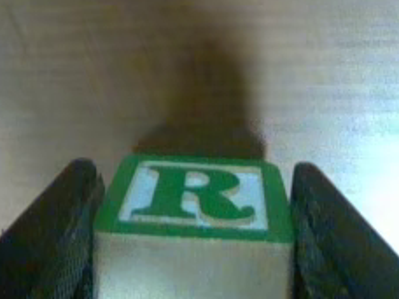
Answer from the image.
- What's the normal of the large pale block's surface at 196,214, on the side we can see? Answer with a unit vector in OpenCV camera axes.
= (0.07, -0.91, -0.42)
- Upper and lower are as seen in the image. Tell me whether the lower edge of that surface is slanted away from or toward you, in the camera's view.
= Toward.
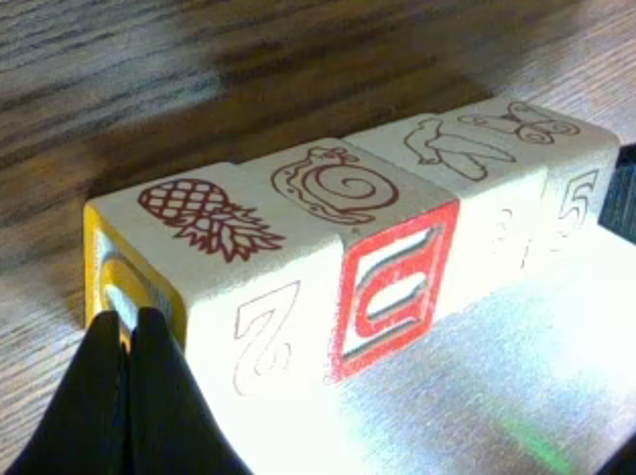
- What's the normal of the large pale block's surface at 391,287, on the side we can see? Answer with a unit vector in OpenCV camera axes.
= (0.69, 0.47, -0.55)
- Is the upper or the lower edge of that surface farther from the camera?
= Lower.
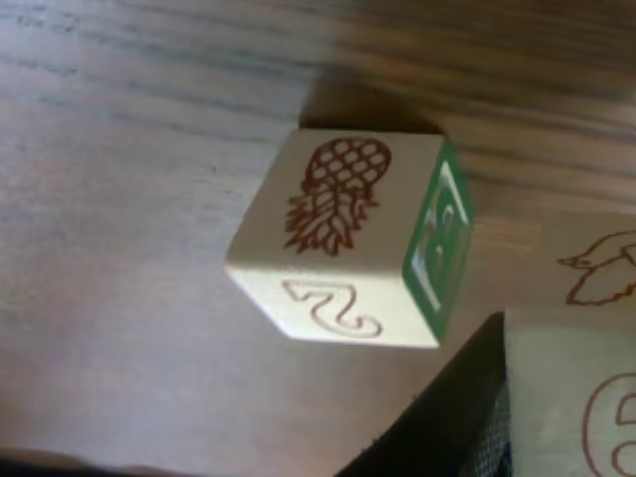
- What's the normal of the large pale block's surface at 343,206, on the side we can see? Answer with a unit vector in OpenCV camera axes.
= (-0.36, -0.52, -0.77)
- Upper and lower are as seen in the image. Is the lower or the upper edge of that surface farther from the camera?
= Upper.
